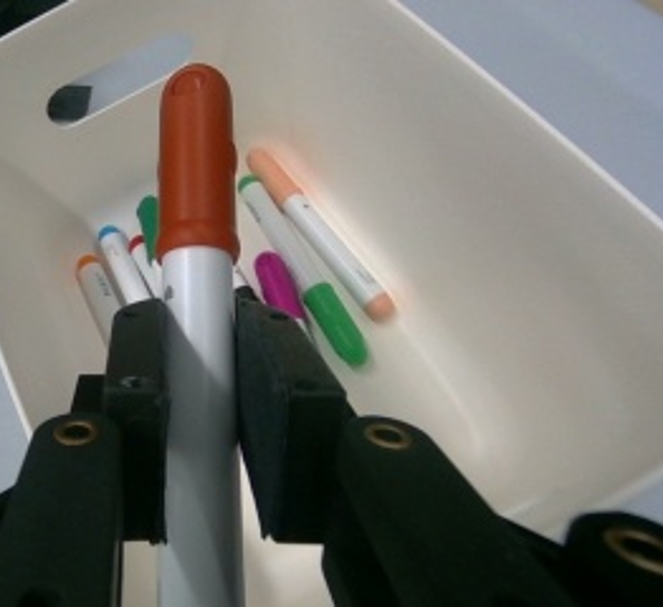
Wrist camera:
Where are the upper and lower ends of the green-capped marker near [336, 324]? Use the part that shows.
[312, 287] and [361, 362]
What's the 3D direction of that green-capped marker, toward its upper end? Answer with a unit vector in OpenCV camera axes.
x=-0.51, y=-0.83, z=0.23
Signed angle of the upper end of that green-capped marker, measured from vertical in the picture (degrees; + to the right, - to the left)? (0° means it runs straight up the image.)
-33
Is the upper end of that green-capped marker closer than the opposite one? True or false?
false
